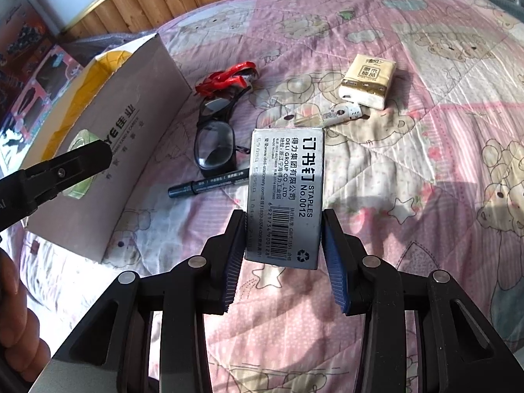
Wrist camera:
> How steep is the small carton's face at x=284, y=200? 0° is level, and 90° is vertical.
24 degrees
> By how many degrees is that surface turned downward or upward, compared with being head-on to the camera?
Down by 1 degree
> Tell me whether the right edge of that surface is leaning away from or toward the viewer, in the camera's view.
Toward
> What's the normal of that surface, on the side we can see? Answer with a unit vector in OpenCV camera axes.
[-0.36, 0.01, -0.93]
